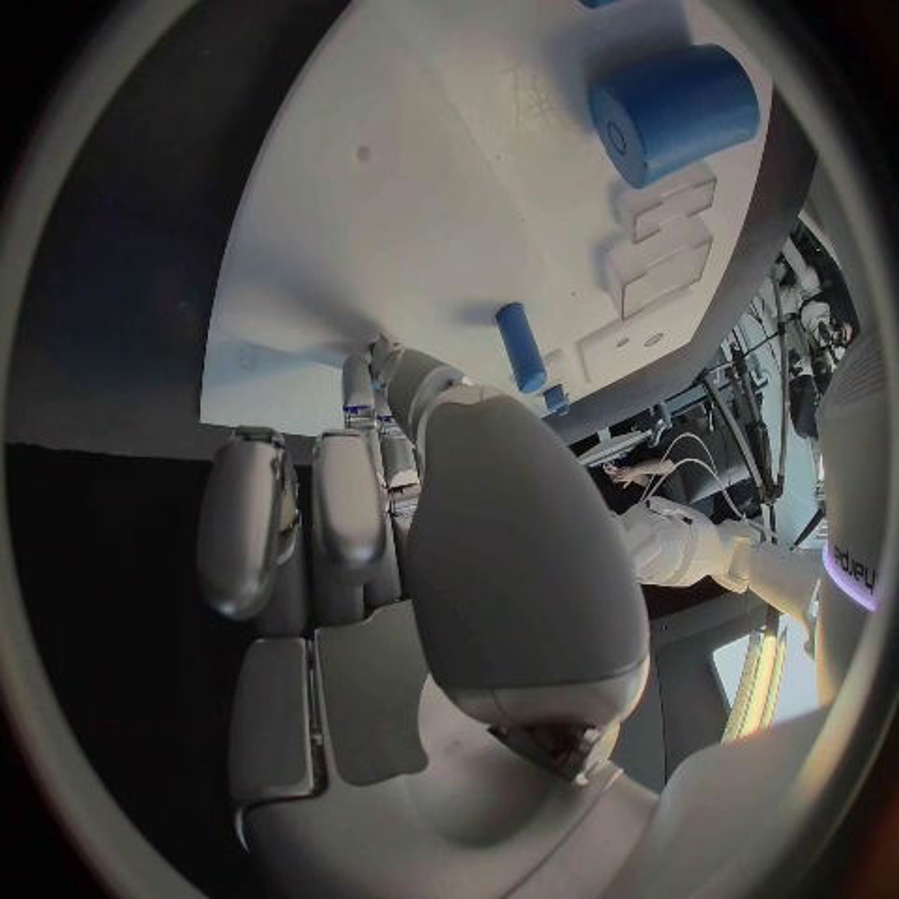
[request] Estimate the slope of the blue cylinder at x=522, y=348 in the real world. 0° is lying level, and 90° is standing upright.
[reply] 86°.
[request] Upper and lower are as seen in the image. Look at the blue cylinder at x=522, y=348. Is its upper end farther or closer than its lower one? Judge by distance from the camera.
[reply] Farther.
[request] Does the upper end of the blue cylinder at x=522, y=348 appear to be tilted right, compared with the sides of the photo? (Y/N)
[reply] N
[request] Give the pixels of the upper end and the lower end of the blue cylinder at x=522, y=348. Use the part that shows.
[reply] x=506, y=306 and x=536, y=391
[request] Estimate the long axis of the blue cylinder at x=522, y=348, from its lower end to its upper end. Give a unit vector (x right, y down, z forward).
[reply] x=-0.22, y=-0.93, z=0.30
